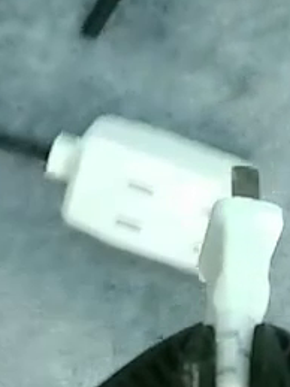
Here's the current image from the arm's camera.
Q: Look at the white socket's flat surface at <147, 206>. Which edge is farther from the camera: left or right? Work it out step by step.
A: Normal (right, down, forward): x=-0.22, y=0.42, z=-0.88
Result: left
